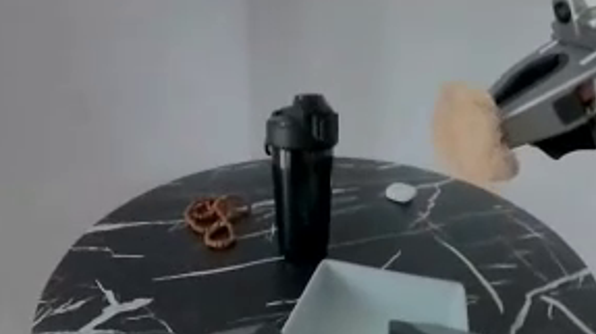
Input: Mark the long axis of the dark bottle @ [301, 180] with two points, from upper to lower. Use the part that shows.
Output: [302, 94] and [301, 266]
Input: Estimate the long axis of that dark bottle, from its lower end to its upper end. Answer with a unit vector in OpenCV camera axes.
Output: x=0.00, y=-0.91, z=-0.42
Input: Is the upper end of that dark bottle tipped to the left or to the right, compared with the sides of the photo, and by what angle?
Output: 0°
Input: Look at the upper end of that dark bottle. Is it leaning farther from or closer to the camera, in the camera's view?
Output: closer to the camera
